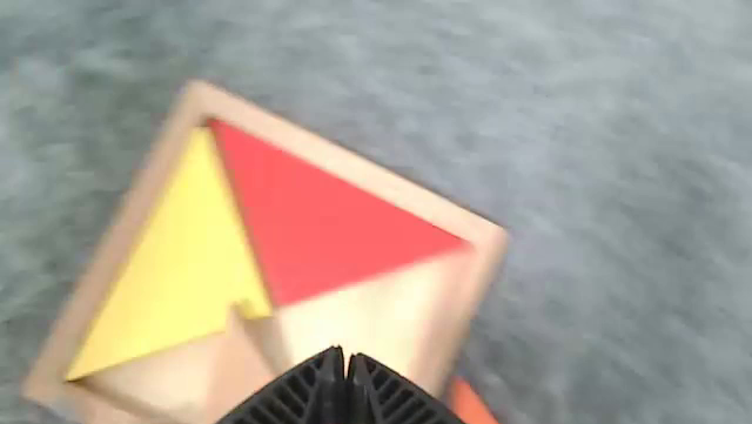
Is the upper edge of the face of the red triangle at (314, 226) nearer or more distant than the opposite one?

More distant

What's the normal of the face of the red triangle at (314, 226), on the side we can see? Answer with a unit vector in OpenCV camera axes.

x=0.02, y=-0.30, z=-0.96

